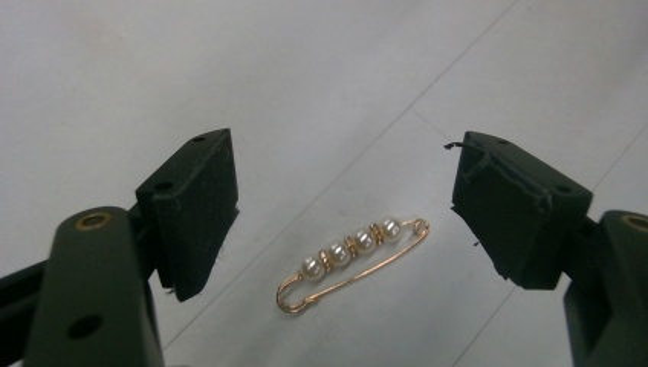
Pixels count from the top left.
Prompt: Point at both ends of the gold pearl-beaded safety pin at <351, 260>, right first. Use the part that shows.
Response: <427, 221> and <275, 299>

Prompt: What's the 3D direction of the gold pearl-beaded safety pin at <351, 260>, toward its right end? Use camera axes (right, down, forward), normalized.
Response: (0.90, -0.43, 0.12)

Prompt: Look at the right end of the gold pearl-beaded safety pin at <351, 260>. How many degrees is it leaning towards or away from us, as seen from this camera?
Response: Away by 6 degrees.

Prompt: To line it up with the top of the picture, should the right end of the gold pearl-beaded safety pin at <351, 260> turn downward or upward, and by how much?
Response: Turn it down by 27 degrees.

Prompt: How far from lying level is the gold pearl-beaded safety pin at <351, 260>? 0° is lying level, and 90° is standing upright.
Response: 1 degree.

